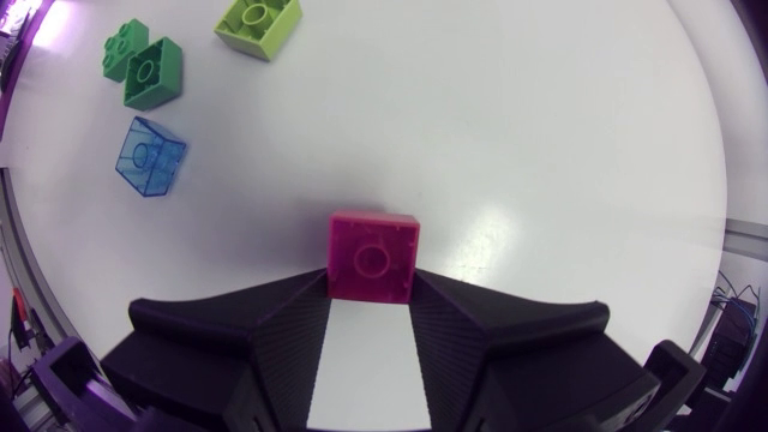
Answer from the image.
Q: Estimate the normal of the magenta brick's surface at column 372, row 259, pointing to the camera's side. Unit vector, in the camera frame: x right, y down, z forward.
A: [0.03, 0.18, -0.98]
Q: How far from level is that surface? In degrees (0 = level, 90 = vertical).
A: 5°
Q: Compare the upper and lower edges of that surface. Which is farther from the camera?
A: the lower edge
